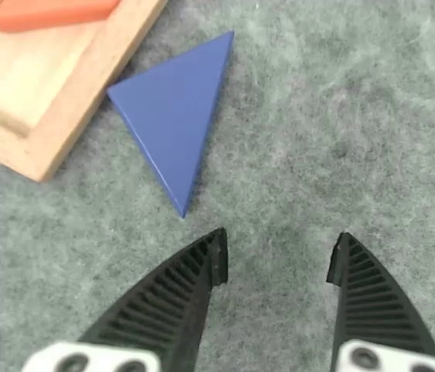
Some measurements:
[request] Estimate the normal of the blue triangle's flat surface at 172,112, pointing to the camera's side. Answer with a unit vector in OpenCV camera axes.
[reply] x=0.16, y=0.02, z=-0.99
